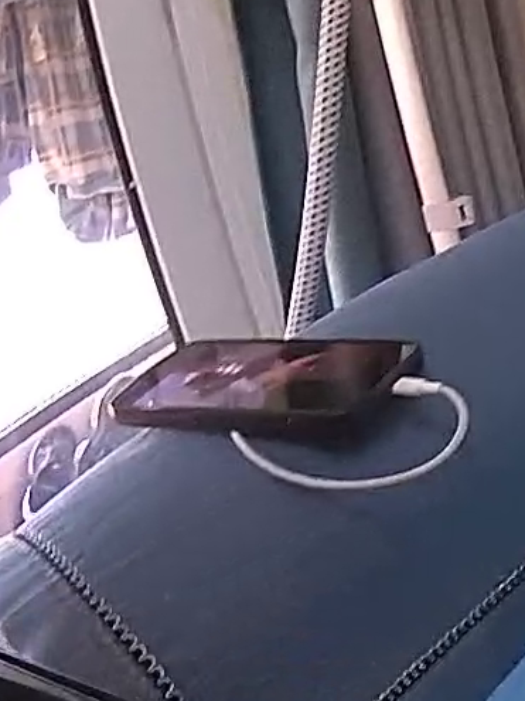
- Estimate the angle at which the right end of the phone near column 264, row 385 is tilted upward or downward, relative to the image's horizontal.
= up by 3 deg
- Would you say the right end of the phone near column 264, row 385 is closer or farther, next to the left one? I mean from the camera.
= closer
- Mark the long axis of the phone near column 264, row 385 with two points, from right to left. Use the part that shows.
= column 420, row 378 and column 110, row 396
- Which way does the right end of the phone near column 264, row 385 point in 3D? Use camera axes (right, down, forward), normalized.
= (0.83, -0.03, -0.55)
